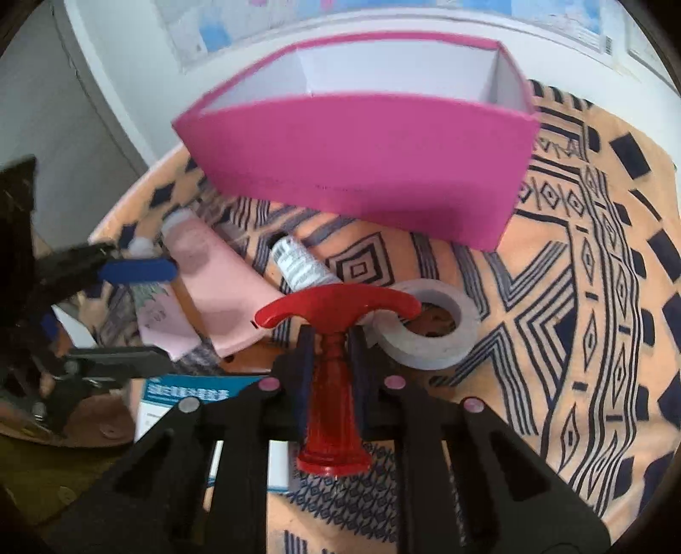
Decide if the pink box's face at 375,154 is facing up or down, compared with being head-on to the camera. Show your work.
Normal (right, down, forward): x=-0.41, y=0.83, z=-0.37
Result: Down.
